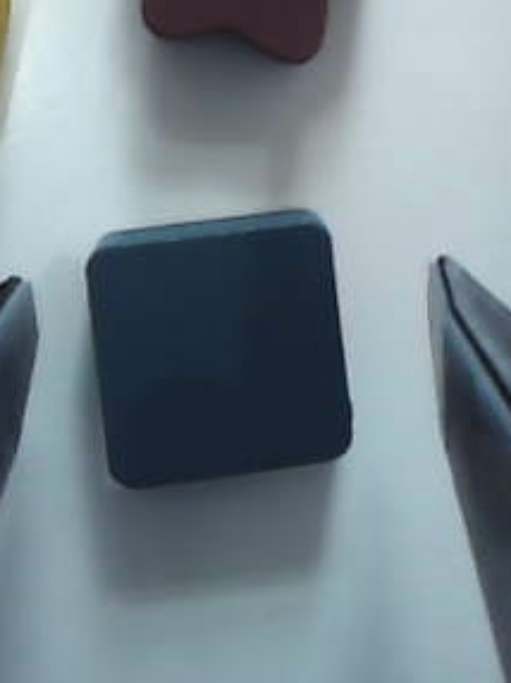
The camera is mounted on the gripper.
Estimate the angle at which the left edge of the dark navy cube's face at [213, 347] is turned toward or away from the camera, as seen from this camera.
2 deg away.
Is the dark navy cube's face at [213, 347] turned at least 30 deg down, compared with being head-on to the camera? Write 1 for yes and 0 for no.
0
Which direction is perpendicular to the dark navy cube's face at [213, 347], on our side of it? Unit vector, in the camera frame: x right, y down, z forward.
x=0.00, y=0.24, z=-0.97
